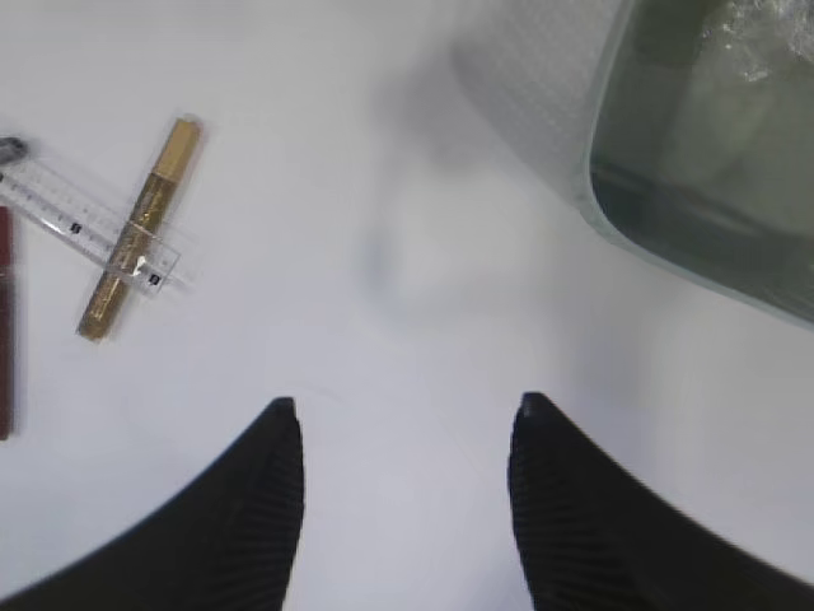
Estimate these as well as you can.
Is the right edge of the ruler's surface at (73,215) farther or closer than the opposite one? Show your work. Normal (right, down, forward): [-0.08, 0.09, -0.99]
Result: Closer
